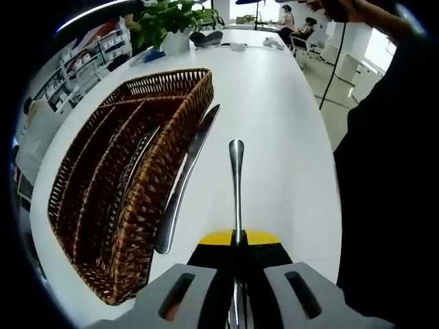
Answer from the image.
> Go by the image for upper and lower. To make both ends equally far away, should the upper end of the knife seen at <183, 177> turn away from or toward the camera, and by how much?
turn it toward the camera by 28 deg
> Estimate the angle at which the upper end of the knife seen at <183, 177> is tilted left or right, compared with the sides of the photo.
right by 21 deg
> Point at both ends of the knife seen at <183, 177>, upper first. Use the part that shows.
<216, 103> and <160, 253>
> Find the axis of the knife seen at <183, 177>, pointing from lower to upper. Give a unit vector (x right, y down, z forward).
x=0.24, y=-0.84, z=0.49
